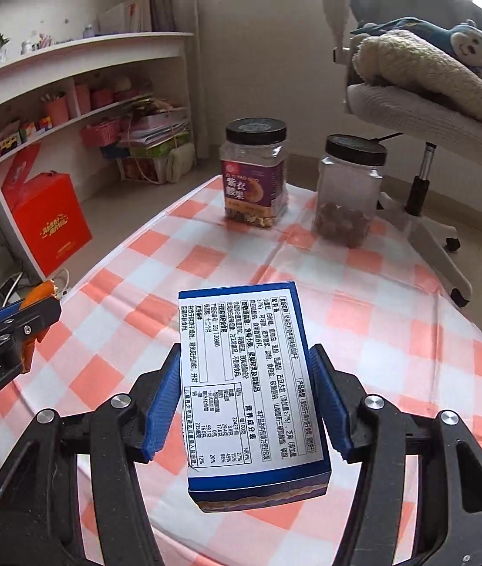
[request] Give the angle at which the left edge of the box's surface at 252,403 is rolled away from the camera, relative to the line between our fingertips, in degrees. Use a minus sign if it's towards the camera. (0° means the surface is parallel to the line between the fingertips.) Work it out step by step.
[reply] Normal (right, down, forward): [0.00, -0.62, -0.78]
Line between the fingertips: [1.00, 0.00, -0.03]
Result: -1
